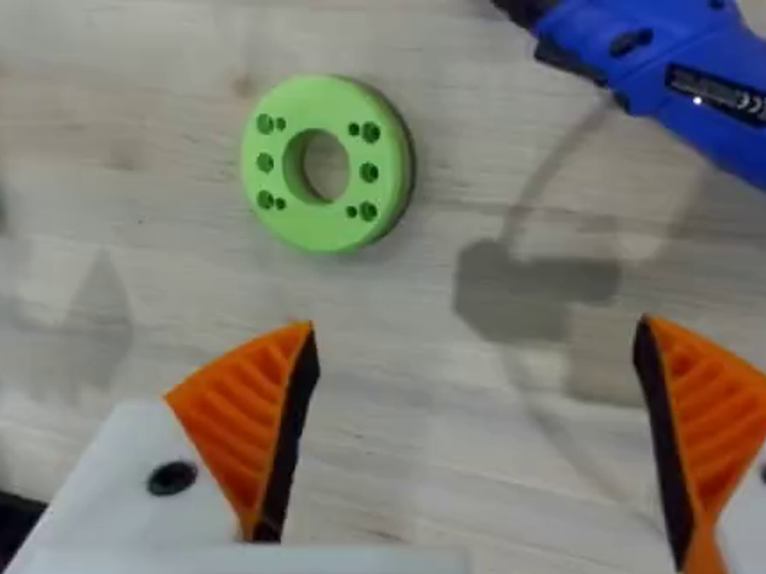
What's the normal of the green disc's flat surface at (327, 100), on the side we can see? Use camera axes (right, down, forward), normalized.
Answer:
x=-0.38, y=0.19, z=-0.90
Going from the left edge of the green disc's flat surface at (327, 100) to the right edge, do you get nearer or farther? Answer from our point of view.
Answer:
nearer
